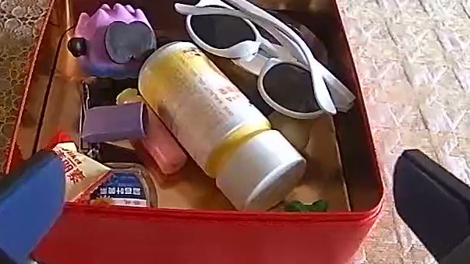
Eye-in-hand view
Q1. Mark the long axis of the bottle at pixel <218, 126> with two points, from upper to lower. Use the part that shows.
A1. <157, 49> and <281, 201>

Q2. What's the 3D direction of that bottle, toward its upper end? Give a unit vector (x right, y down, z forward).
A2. (-0.58, -0.70, 0.42)

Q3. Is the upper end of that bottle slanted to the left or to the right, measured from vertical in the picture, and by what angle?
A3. To the left by 39°

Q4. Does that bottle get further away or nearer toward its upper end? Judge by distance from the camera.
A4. Further away

